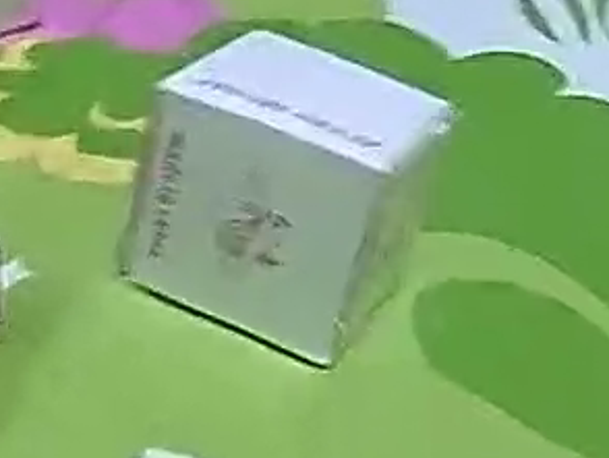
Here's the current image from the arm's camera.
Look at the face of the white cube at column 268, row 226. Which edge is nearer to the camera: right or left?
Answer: the right edge
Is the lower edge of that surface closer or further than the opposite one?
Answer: further
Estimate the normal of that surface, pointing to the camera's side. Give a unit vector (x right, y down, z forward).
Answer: x=-0.31, y=0.34, z=-0.89
